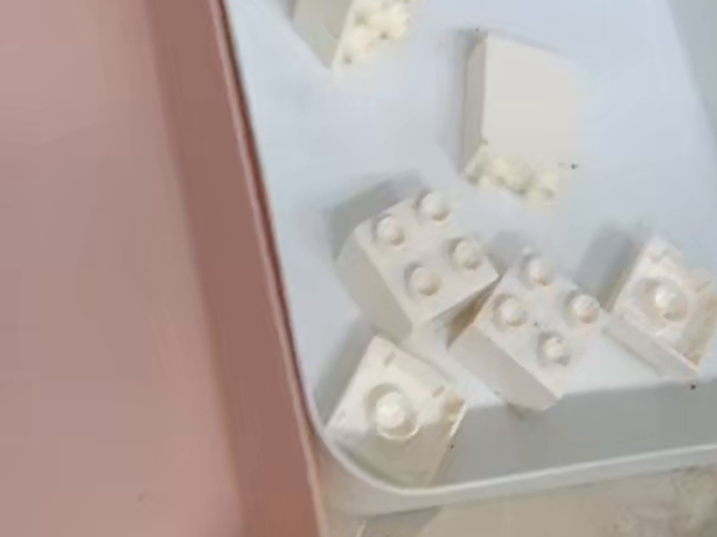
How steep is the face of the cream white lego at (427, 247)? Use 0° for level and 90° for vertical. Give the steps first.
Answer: Normal (right, down, forward): (0.24, -0.45, -0.86)
Up: (0.29, -0.46, -0.84)
Result: 3°
